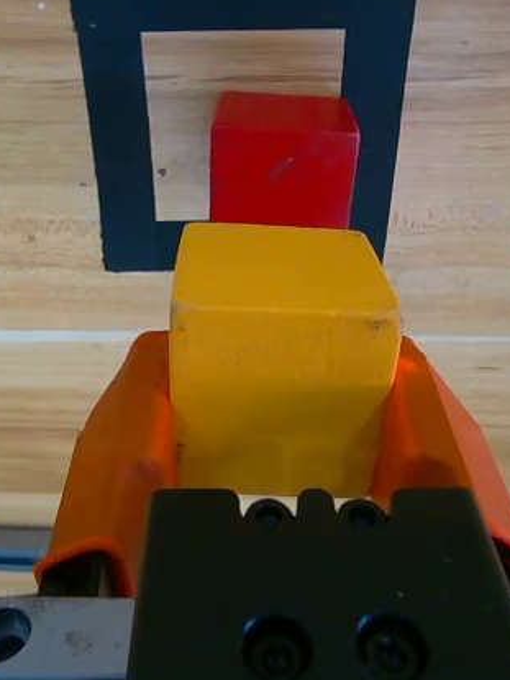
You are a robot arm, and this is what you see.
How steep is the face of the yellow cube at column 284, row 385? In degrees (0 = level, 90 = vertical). 6°
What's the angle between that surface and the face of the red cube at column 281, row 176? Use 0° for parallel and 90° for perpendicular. 5°
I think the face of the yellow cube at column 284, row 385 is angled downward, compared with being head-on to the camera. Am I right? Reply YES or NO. YES
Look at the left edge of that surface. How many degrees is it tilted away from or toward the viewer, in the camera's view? 5° toward
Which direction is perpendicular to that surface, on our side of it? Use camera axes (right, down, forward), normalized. [0.04, 0.47, -0.88]
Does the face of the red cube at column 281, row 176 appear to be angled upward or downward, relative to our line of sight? Down
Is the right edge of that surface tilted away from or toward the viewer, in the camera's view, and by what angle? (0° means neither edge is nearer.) 2° away
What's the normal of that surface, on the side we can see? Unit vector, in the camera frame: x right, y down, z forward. [0.00, 0.54, -0.84]
